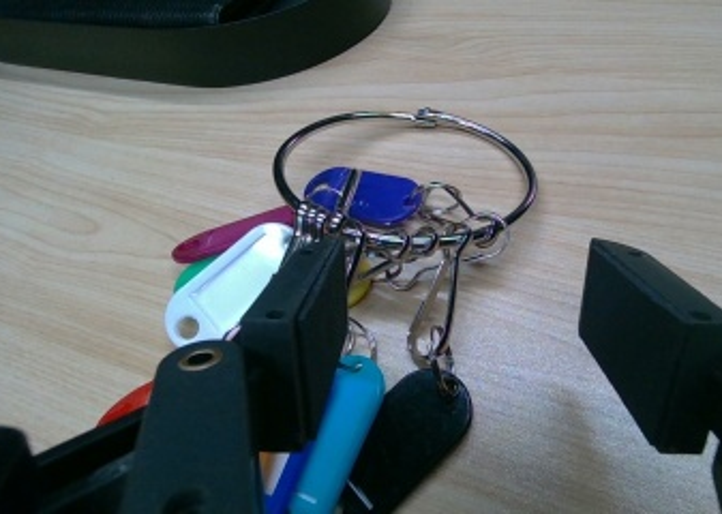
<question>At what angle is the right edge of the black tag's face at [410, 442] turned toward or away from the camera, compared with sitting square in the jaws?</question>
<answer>6 degrees toward</answer>
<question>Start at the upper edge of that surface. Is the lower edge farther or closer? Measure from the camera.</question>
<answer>closer</answer>
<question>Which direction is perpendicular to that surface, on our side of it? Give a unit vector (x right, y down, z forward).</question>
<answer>(-0.21, -0.57, -0.79)</answer>
